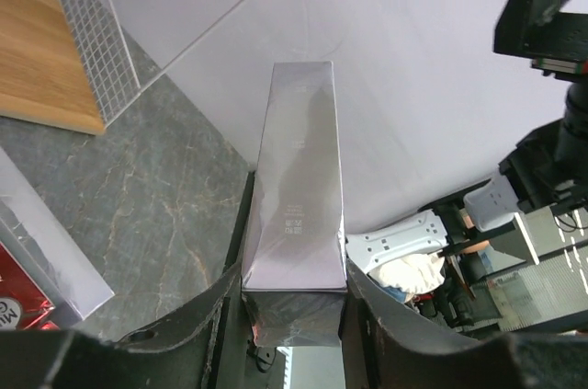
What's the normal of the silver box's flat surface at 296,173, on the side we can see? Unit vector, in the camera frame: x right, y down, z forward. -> (-0.08, -0.71, -0.70)
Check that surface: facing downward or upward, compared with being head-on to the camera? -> Up
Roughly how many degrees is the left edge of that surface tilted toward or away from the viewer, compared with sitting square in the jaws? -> Away by 4 degrees
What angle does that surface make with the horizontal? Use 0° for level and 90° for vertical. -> 58 degrees
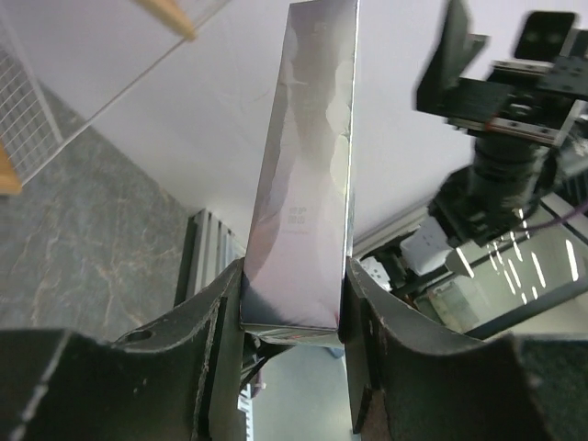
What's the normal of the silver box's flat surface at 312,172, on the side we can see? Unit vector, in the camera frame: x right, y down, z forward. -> (-0.15, -0.43, -0.89)
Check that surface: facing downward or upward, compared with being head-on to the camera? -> Up
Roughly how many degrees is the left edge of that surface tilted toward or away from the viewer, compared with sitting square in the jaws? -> Away by 8 degrees
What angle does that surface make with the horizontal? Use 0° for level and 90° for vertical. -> 71 degrees
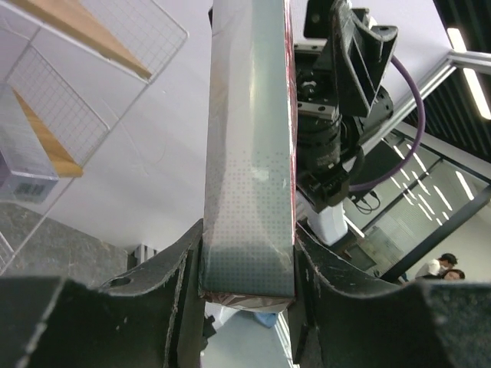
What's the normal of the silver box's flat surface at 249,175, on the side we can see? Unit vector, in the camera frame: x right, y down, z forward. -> (-0.12, -0.34, -0.93)
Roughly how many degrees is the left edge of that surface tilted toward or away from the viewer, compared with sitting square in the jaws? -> Away by 6 degrees
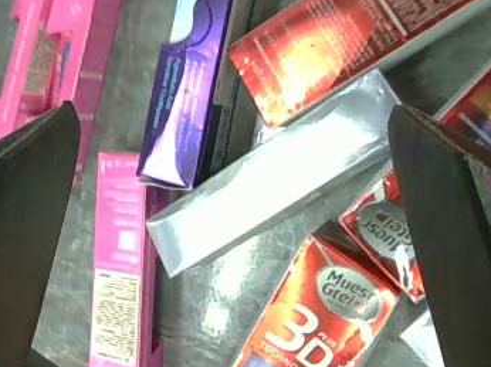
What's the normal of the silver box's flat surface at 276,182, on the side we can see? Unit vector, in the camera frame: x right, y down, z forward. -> (-0.38, 0.06, -0.92)
